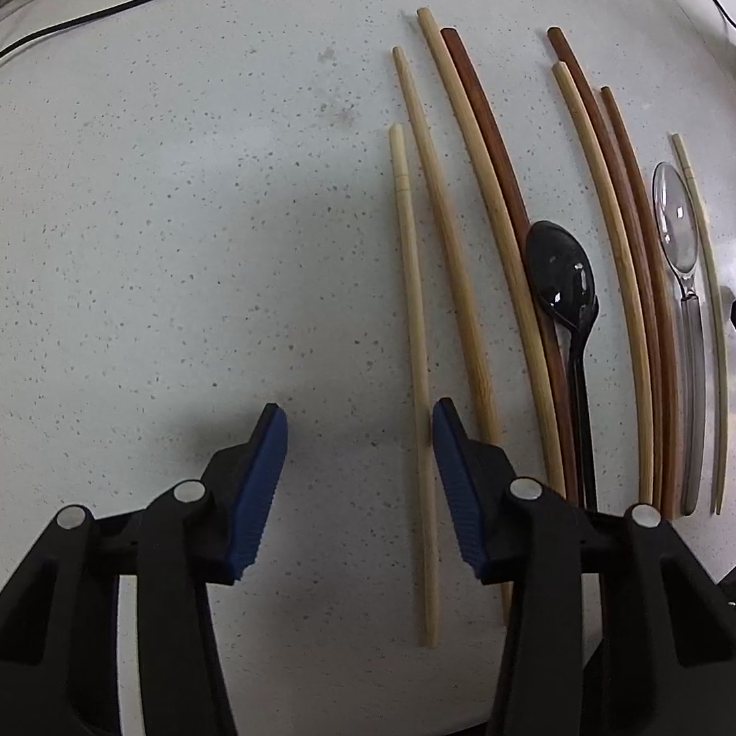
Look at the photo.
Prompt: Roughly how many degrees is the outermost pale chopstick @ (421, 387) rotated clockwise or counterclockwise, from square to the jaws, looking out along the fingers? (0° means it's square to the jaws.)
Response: CCW by 5 degrees.

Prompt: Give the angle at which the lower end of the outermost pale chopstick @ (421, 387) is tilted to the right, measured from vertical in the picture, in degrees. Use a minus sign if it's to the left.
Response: 4

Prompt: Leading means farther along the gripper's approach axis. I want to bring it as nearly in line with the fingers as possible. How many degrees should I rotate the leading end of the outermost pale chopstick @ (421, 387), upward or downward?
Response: Turn it down by 69 degrees.

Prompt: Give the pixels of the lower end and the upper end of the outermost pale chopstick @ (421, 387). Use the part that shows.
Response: (430, 647) and (395, 123)

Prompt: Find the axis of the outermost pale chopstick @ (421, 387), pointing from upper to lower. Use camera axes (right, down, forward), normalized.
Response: x=0.07, y=1.00, z=0.03

